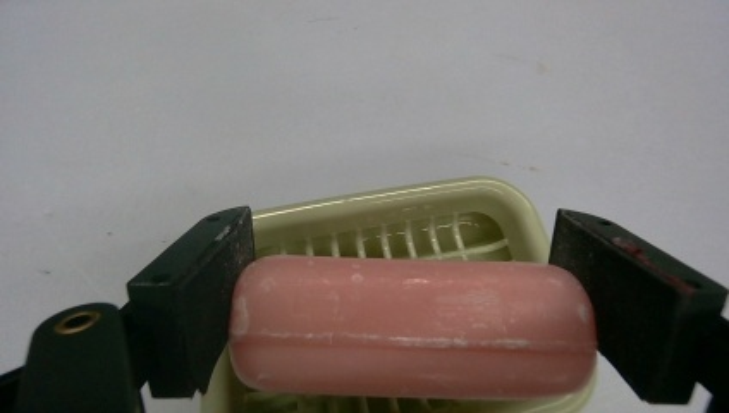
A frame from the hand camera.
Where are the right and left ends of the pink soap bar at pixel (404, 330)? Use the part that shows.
(594, 326) and (229, 333)
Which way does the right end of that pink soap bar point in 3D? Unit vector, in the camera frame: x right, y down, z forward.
x=1.00, y=-0.02, z=0.00
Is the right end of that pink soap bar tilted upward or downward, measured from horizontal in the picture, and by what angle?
1° up
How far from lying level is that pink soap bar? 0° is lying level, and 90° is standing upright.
4°
